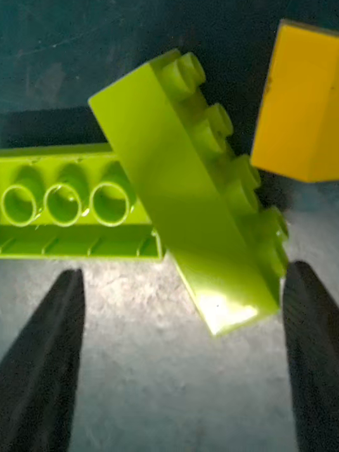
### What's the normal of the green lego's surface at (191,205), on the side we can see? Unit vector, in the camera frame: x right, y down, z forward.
x=-0.22, y=0.42, z=-0.88

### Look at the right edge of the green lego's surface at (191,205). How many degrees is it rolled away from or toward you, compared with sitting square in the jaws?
Toward me by 13°

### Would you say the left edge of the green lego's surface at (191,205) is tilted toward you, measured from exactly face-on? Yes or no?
No

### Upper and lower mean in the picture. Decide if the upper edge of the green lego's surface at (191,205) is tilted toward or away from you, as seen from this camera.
Toward me

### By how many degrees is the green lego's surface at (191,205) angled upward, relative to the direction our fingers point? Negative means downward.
21

